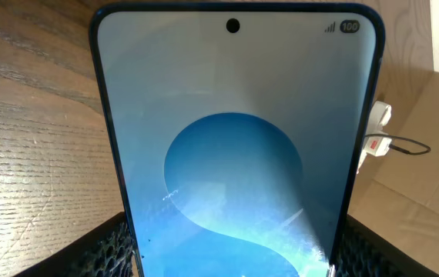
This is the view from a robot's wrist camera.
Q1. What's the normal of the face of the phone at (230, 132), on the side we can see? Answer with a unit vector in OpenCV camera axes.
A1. x=-0.09, y=0.37, z=-0.92

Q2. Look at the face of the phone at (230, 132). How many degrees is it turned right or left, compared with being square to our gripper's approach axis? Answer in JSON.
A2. {"direction": "left", "degrees": 2}

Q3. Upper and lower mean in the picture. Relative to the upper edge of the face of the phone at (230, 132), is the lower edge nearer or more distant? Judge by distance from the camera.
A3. more distant

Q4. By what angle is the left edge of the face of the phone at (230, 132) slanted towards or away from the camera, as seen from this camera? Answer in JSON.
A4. {"direction": "away", "degrees": 3}

